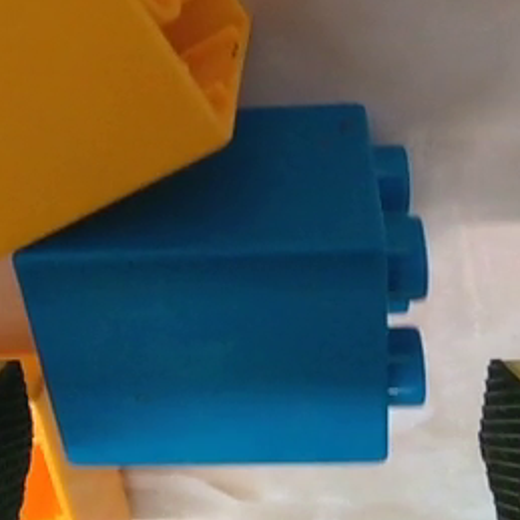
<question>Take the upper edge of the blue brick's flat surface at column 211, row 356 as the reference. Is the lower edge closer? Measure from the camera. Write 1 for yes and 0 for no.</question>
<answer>0</answer>
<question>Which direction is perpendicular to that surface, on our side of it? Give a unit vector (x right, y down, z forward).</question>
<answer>(-0.02, 0.62, -0.78)</answer>
